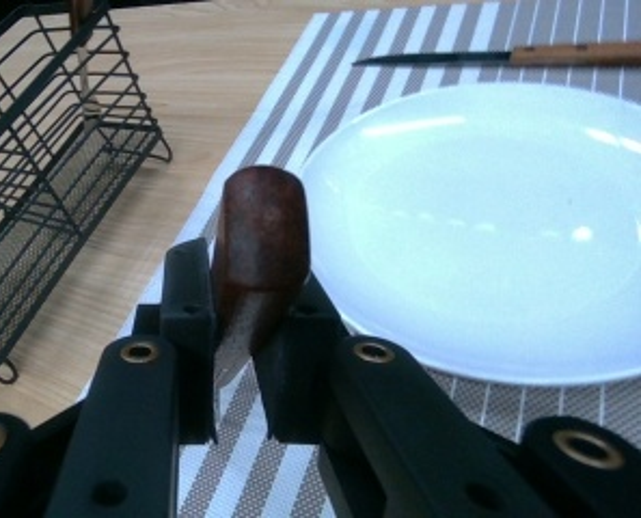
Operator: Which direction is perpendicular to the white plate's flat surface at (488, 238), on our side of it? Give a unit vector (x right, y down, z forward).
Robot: [-0.07, -0.60, -0.80]
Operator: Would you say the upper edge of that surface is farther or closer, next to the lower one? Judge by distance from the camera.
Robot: Farther
